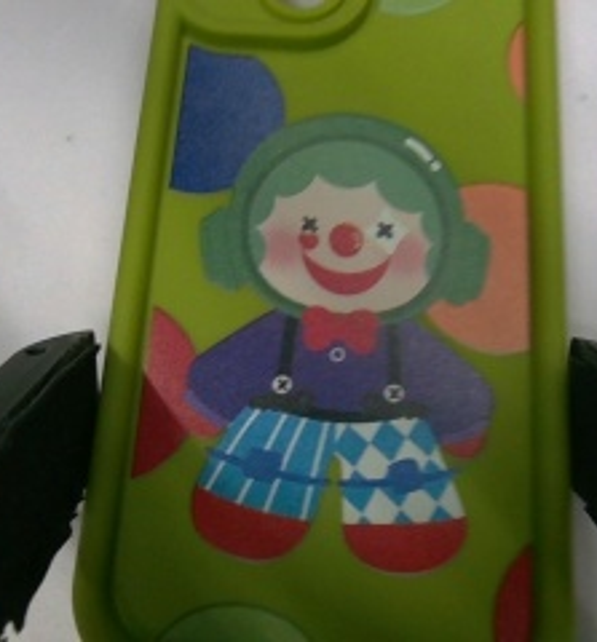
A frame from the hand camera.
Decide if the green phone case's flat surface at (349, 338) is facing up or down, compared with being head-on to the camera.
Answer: up
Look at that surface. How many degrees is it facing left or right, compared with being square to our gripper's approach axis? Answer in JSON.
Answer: {"direction": "left", "degrees": 1}
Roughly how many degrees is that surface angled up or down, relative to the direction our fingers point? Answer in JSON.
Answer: {"direction": "up", "degrees": 31}
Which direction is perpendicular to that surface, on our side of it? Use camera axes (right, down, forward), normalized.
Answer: [0.03, -0.23, -0.97]
